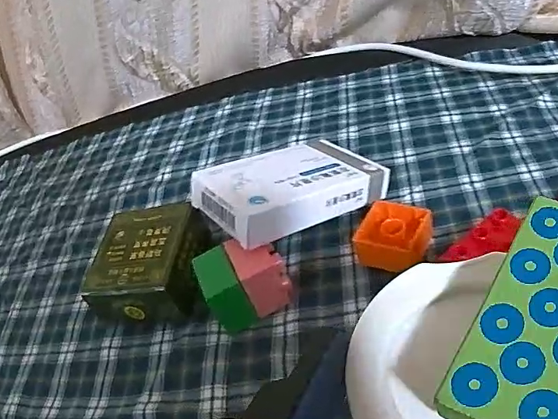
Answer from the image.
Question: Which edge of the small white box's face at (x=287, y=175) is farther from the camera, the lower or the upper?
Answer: The upper edge

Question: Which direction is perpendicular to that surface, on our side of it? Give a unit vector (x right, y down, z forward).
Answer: [0.00, -0.88, -0.47]

